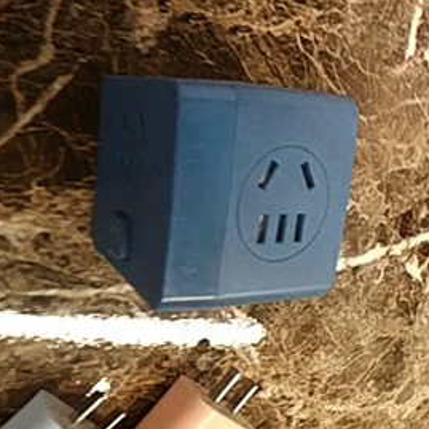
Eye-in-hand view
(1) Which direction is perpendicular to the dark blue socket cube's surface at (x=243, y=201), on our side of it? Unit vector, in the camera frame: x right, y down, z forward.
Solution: x=0.48, y=0.24, z=-0.84
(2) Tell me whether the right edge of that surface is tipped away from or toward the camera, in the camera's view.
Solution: Away
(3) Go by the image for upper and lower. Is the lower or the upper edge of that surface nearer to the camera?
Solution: Upper
